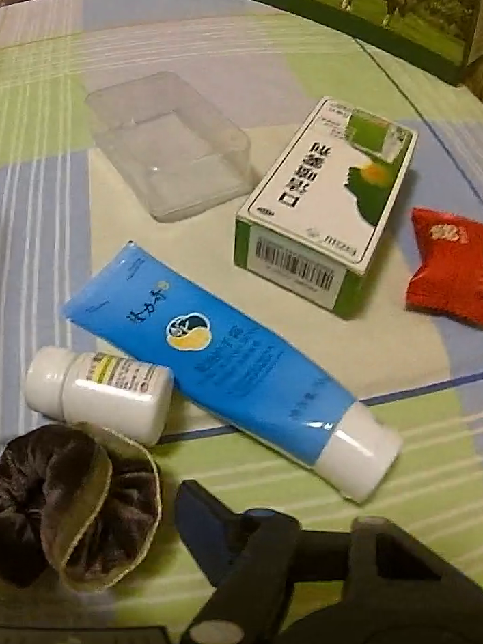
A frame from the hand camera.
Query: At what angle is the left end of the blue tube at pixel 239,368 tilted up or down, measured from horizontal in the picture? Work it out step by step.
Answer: Ends: left 87,267; right 384,473
Result: Up by 35°.
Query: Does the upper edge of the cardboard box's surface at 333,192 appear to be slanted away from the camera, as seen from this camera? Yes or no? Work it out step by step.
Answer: Normal (right, down, forward): (0.09, -0.55, -0.83)
Result: Yes.
